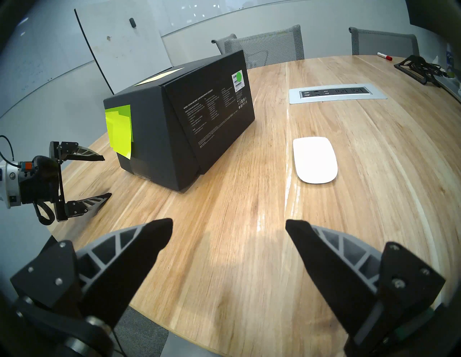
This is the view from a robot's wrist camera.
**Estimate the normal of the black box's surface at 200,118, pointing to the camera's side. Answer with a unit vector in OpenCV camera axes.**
[0.81, 0.23, -0.54]

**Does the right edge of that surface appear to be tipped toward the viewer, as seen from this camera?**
No.

